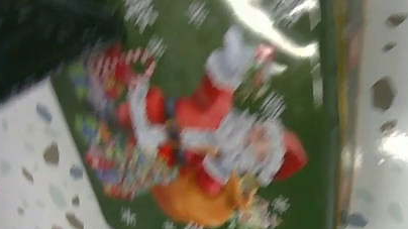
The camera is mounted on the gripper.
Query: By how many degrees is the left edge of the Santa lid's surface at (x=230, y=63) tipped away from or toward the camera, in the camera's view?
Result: 29 degrees away from the camera
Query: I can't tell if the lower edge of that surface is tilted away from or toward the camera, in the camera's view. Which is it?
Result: away from the camera
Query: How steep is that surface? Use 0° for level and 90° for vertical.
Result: 3 degrees
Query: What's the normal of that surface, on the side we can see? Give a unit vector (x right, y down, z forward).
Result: [-0.52, 0.30, -0.80]
